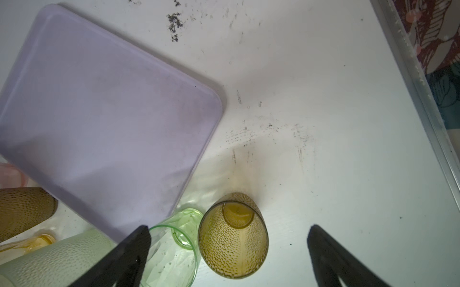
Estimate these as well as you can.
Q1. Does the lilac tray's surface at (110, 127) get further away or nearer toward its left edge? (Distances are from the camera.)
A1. further away

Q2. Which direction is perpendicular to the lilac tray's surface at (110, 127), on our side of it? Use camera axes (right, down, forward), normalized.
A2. [-0.12, -0.04, -0.99]

